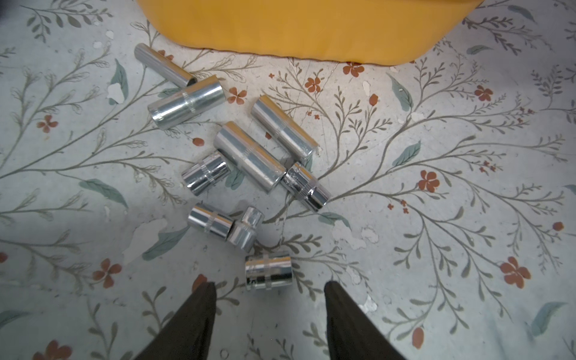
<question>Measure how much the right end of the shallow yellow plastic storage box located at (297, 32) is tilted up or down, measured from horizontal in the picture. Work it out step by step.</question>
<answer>Ends: right (464, 40); left (144, 26)
Result: Down by 3°.</answer>
